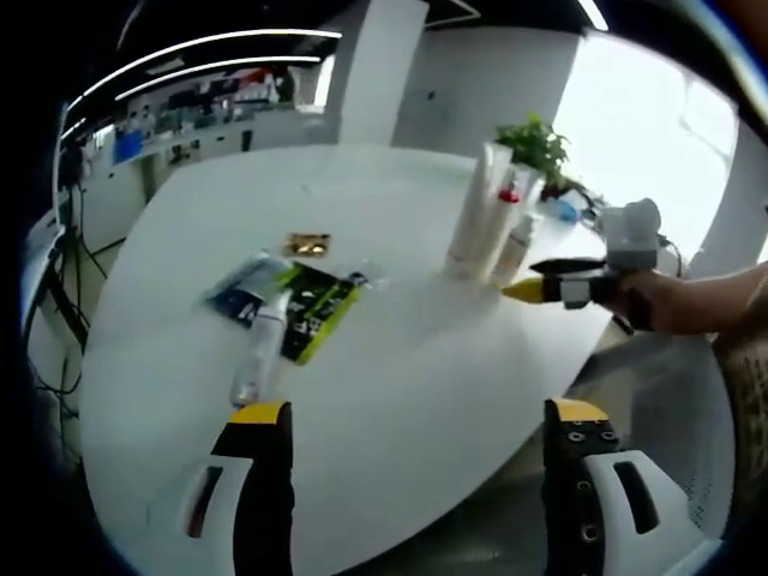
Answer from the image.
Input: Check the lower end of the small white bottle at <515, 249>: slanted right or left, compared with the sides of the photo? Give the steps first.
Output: Ends: lower <495, 285>; upper <533, 213>
Result: Left.
